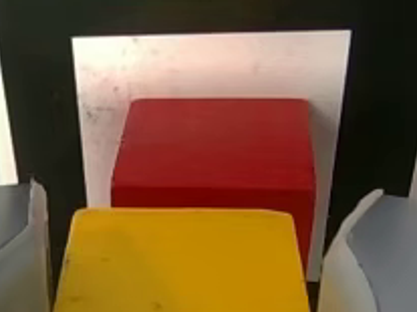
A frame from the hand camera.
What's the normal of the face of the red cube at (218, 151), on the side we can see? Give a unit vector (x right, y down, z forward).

(0.03, -0.88, -0.48)

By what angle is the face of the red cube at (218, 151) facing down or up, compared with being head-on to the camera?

62° up

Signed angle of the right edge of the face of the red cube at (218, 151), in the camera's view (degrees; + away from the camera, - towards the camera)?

4

